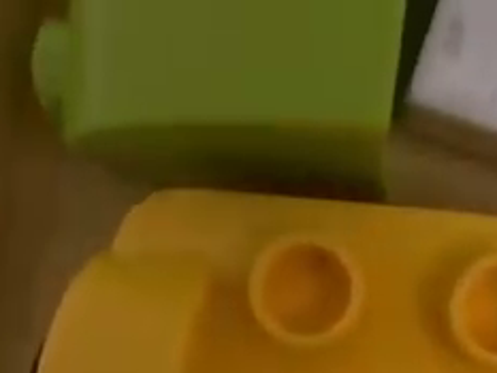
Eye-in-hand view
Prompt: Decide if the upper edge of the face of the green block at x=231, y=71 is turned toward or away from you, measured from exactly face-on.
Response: Away from me.

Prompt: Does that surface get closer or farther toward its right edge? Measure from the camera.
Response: Closer.

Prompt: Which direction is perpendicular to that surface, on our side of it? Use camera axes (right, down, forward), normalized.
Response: (-0.35, -0.17, -0.92)

